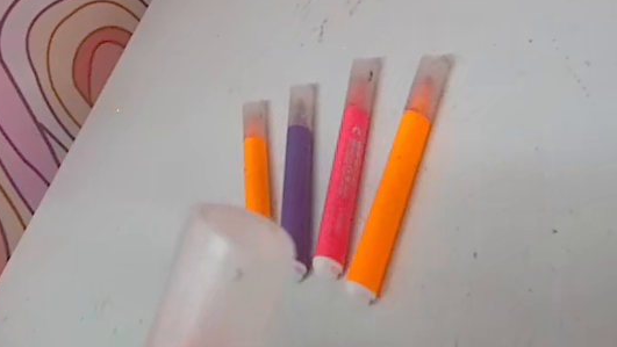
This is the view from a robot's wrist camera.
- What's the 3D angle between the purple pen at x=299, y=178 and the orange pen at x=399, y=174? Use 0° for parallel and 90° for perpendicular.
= 26°
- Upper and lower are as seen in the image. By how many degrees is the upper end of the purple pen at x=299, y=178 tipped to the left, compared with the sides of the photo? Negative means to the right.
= -1
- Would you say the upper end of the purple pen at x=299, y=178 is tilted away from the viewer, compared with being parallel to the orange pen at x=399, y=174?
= yes
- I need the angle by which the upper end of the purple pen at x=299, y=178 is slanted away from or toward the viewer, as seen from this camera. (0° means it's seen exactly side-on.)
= 43° away from the viewer
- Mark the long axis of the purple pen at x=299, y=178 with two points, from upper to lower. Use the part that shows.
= x=300, y=84 and x=298, y=274
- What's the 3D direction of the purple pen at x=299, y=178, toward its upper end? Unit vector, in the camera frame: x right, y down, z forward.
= (0.01, -0.74, 0.67)
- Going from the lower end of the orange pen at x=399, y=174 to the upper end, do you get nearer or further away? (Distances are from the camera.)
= further away
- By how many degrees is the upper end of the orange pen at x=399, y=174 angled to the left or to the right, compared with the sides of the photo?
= 18° to the right
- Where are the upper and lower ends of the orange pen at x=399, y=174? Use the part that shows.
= x=438, y=53 and x=359, y=297
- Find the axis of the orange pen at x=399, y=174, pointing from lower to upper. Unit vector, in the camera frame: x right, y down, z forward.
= (0.35, -0.84, 0.41)
